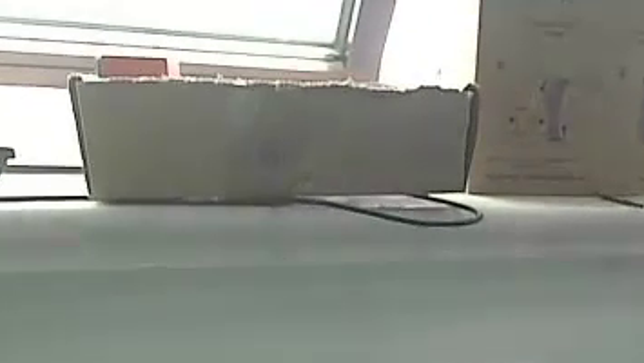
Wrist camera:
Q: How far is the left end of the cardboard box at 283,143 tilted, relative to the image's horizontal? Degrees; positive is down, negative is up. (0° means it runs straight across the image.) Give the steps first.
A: Ends: left 77,141; right 472,145
Result: -1
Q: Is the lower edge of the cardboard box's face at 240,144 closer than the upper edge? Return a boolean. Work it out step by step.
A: Normal (right, down, forward): (0.21, 0.43, -0.88)
Result: False
